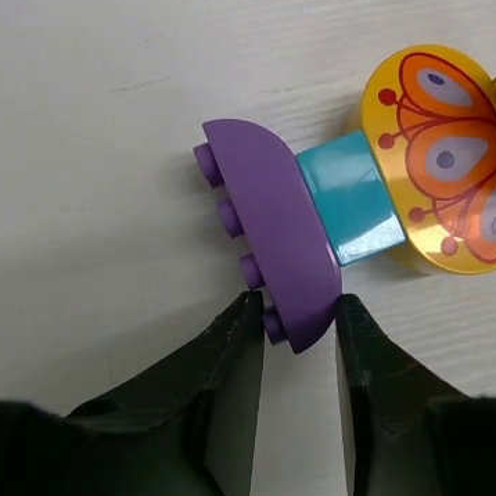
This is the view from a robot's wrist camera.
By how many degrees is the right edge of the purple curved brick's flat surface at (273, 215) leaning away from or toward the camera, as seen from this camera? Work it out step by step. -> Normal (right, down, forward): (-0.07, 0.03, -1.00)
Result: toward by 1°
